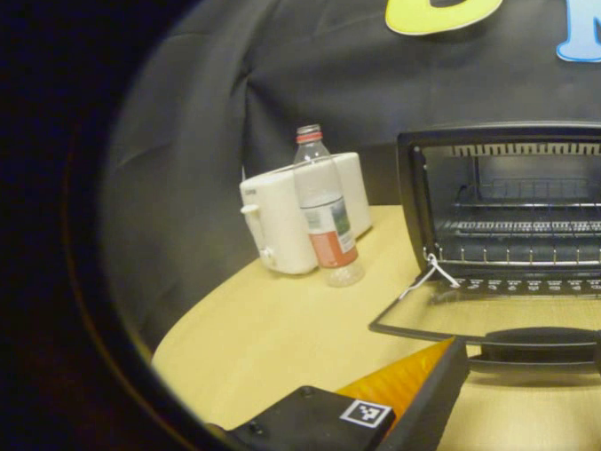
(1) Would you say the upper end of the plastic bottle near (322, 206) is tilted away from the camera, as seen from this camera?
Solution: No
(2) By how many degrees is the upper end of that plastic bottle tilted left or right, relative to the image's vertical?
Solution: Left by 14 deg
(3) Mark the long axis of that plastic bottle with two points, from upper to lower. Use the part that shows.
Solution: (310, 125) and (348, 284)
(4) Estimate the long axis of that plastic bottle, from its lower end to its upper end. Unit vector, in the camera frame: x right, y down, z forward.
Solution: [-0.28, -0.92, -0.27]
